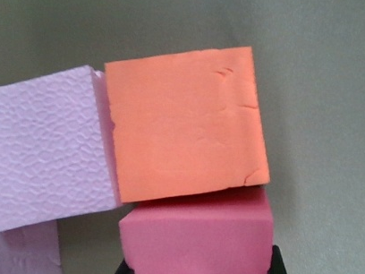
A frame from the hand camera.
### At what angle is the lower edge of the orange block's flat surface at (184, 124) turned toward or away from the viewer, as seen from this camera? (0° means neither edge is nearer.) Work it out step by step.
Normal (right, down, forward): [-0.18, -0.05, -0.98]
Result: toward by 5 degrees

